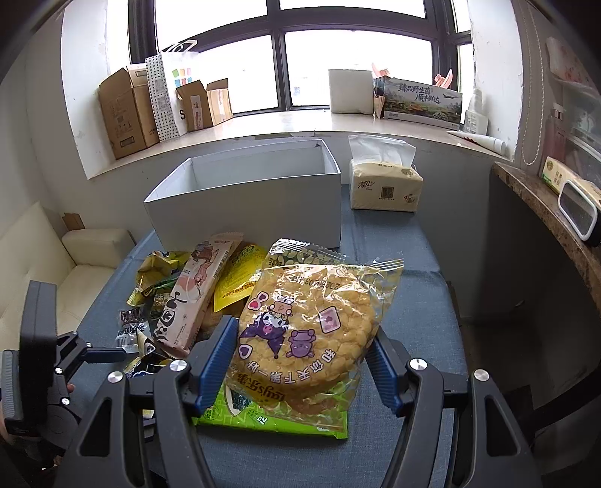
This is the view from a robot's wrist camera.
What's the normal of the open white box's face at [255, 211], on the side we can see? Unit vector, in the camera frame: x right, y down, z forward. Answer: [0.05, 0.62, -0.78]
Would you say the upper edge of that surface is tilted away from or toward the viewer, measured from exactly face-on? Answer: Toward.
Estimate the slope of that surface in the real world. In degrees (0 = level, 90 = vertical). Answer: 90 degrees.
